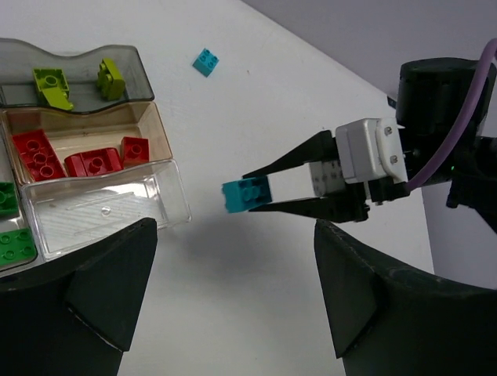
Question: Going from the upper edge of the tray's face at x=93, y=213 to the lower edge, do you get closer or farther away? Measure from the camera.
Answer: Closer.

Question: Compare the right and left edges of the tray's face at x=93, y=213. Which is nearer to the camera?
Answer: Left.

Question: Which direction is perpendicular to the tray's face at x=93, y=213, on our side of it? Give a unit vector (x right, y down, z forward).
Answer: x=0.56, y=-0.25, z=-0.79

